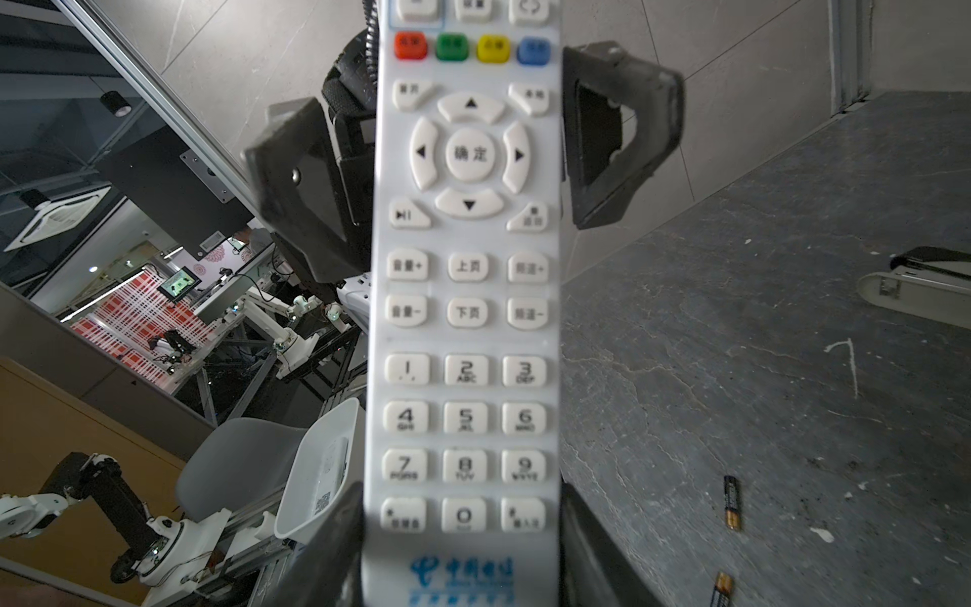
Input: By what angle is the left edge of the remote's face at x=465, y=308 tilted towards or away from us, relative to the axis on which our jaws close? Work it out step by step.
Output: Normal (right, down, forward): (0.11, -0.05, -0.99)
Line between the fingertips: (1.00, 0.00, 0.07)
Result: towards by 2°
